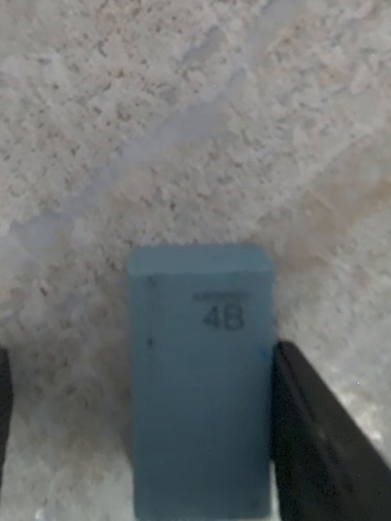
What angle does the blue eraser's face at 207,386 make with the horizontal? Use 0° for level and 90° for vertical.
5 deg
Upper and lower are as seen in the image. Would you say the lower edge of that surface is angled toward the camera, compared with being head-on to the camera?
No
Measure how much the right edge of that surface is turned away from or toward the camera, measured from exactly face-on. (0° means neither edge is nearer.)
Away by 4 deg
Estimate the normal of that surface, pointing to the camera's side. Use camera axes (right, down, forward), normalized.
x=0.04, y=0.35, z=-0.94
